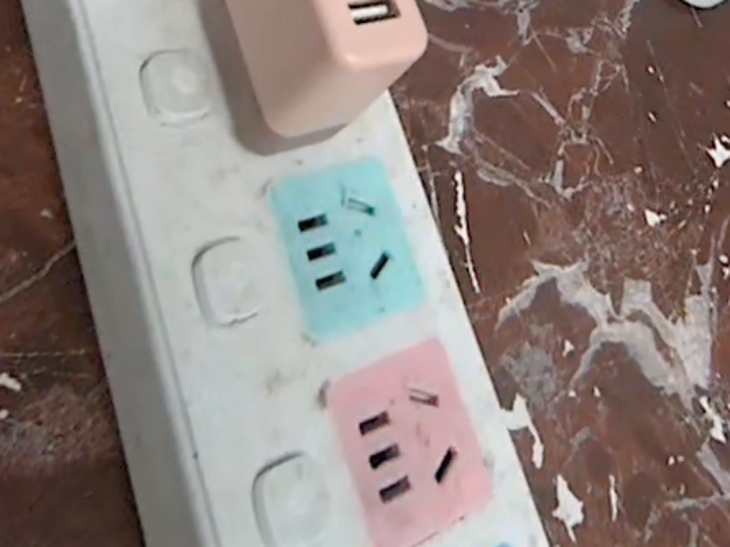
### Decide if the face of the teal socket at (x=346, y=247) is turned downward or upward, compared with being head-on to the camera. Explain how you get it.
Normal (right, down, forward): x=0.52, y=-0.29, z=-0.80
Result: up

